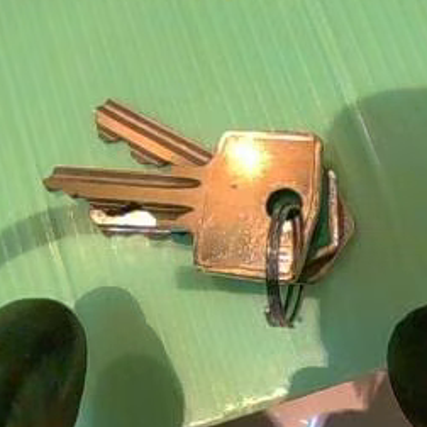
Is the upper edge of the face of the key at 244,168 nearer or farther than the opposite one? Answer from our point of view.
Farther
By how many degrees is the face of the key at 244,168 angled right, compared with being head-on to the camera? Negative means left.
-16
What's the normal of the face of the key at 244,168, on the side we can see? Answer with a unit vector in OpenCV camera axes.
[-0.29, -0.38, -0.88]
